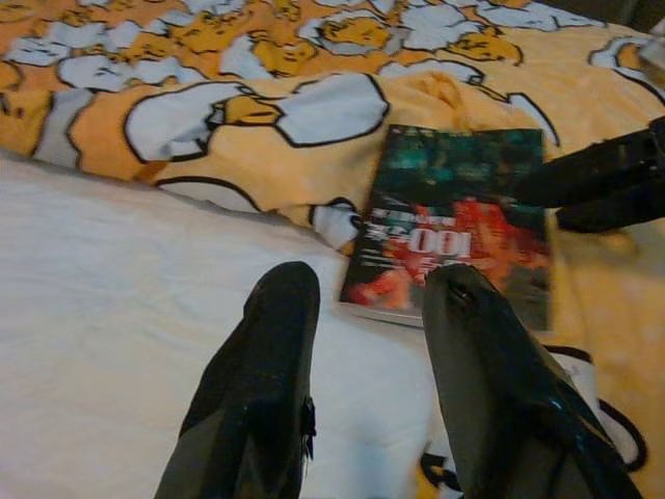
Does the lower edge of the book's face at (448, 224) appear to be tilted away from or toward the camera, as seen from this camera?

toward

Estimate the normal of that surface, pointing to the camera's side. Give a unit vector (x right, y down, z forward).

x=-0.17, y=-0.60, z=-0.78

